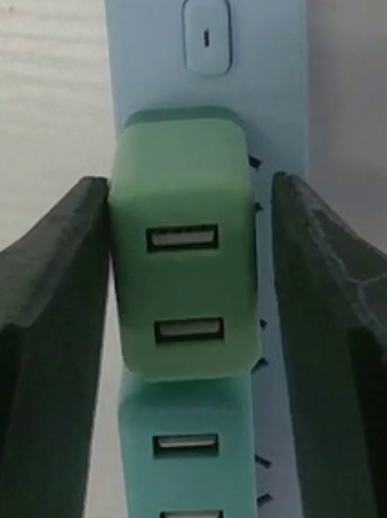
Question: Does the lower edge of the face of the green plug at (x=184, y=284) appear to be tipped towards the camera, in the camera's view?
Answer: No.

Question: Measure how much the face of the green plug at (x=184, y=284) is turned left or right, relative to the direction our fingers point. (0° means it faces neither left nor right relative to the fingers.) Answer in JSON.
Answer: {"direction": "right", "degrees": 2}

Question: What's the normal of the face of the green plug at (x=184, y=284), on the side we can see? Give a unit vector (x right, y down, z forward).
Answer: x=0.02, y=0.41, z=-0.91

